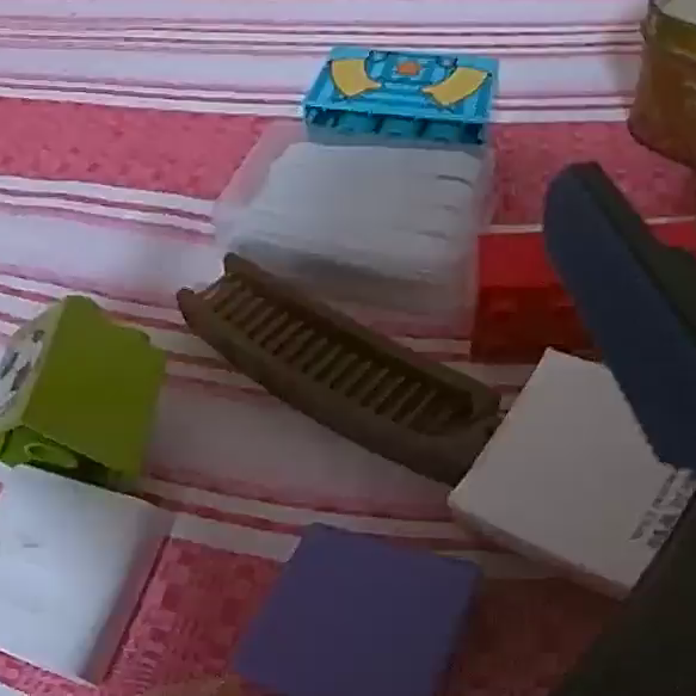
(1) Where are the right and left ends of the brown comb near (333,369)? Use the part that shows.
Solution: (480,452) and (190,276)
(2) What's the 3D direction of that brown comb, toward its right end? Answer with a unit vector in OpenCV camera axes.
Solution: [0.78, 0.49, -0.38]
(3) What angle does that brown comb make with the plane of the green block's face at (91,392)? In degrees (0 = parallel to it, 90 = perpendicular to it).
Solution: 36°.
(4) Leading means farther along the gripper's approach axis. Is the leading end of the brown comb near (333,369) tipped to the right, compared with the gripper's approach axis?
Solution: No.
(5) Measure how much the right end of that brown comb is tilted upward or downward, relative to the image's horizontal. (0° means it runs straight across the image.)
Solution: Down by 31°.
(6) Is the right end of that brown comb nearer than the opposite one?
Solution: Yes.
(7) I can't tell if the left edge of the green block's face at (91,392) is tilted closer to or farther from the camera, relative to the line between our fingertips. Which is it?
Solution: Closer.
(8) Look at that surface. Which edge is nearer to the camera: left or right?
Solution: Left.
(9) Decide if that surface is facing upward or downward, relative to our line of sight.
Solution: Up.
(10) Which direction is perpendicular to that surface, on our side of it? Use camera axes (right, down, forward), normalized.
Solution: [0.69, -0.38, -0.62]
